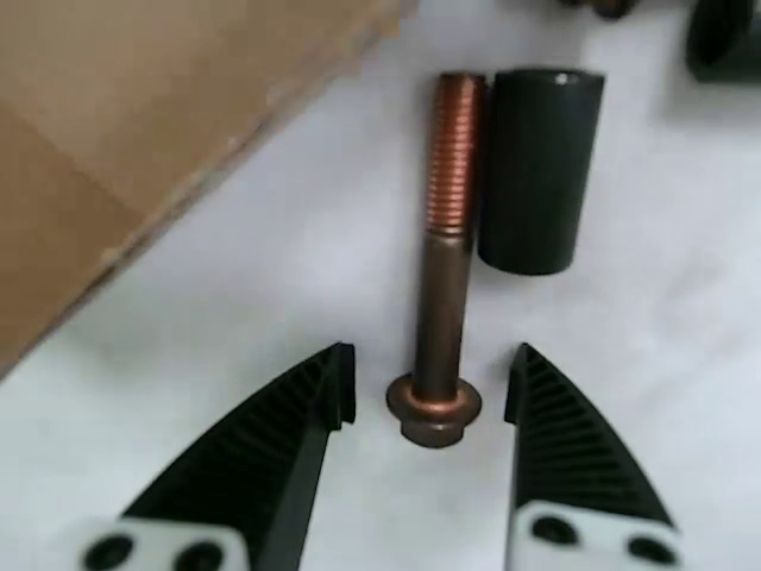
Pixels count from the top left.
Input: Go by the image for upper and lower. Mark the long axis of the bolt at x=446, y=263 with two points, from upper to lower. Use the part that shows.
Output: x=459, y=72 and x=433, y=447
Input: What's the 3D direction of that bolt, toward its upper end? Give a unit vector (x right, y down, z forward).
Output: [0.02, -0.94, -0.35]
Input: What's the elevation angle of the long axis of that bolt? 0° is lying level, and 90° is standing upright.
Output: 3°
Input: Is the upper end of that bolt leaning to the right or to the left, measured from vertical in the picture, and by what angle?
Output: 4° to the right
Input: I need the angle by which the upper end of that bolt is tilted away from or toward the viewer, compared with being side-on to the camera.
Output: 20° toward the viewer
